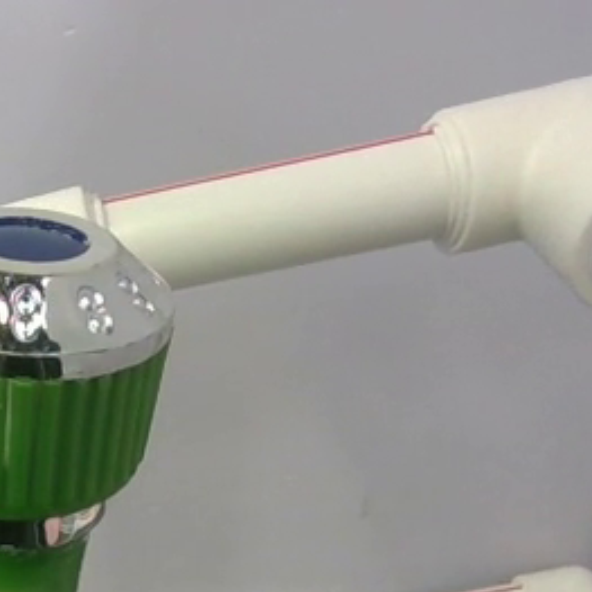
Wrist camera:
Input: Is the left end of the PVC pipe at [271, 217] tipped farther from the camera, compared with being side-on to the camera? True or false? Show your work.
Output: Ends: left [112, 248]; right [449, 183]
Axis, right to left (right, down, forward): [-0.96, 0.15, -0.24]
Result: False
